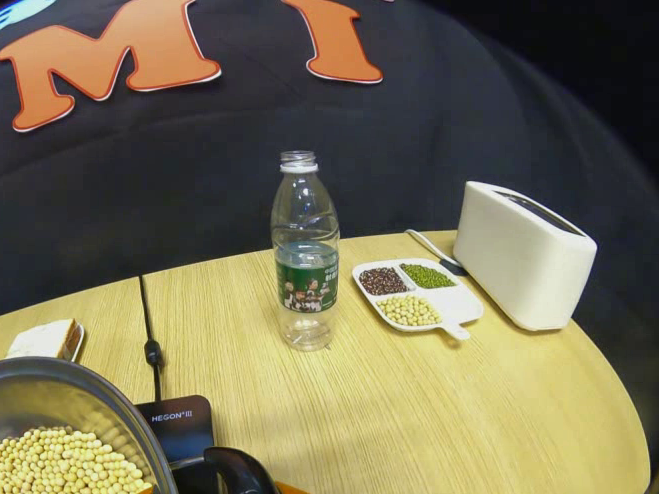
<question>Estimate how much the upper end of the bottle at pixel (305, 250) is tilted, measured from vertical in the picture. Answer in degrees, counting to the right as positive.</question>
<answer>-2</answer>
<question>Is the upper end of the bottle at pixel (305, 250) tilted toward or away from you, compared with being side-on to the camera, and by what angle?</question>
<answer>21° toward</answer>
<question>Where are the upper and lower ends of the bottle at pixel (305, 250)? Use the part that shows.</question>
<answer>(297, 151) and (304, 350)</answer>
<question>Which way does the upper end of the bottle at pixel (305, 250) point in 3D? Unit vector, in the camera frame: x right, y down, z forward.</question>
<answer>(0.03, -0.95, -0.30)</answer>
